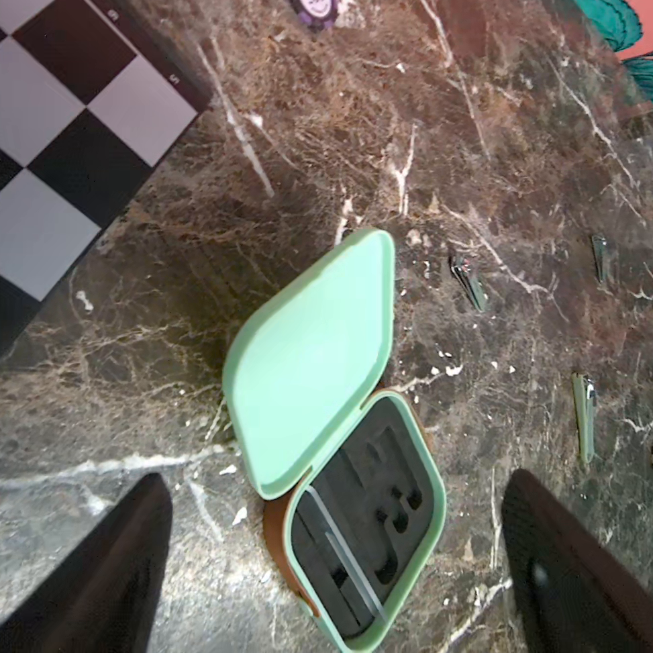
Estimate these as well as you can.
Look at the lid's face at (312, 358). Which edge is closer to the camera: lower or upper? the upper edge
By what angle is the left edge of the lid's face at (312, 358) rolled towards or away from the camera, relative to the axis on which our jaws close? towards the camera by 51°
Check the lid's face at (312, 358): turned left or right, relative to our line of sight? right
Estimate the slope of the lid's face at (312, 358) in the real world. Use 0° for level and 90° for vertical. 30°
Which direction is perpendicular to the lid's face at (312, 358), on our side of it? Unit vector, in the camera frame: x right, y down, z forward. [0.77, 0.43, -0.48]
